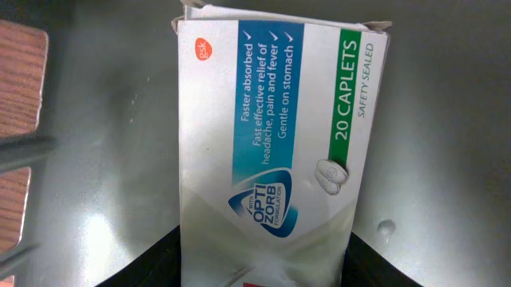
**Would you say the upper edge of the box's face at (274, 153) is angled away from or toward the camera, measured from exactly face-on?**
toward

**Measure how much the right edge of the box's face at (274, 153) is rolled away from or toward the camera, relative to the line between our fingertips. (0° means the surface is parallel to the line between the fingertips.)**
1 degree toward

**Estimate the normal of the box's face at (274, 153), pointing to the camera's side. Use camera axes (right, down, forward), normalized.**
x=-0.03, y=0.18, z=-0.98

